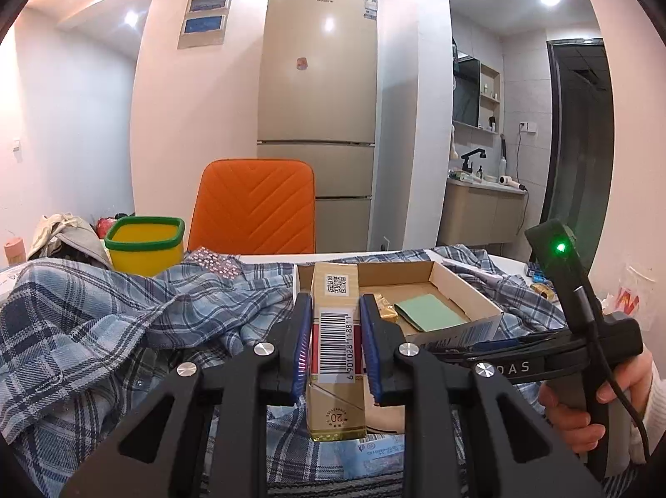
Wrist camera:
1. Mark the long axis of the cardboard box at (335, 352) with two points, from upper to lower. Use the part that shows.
(334, 262) and (337, 440)
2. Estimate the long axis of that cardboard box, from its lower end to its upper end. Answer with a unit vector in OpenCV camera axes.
[-0.01, -0.80, 0.60]
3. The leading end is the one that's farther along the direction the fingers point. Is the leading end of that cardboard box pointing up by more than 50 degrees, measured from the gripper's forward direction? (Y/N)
N
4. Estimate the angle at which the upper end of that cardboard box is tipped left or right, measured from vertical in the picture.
1 degree left
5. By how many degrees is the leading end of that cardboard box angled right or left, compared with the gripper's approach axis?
0 degrees
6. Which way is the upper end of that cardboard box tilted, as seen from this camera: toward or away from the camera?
away from the camera
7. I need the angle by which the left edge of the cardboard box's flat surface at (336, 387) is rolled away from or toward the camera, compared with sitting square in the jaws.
7 degrees toward the camera
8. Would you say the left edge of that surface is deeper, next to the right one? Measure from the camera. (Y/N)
N
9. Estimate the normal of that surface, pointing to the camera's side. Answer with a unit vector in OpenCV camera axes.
[0.14, -0.57, -0.81]
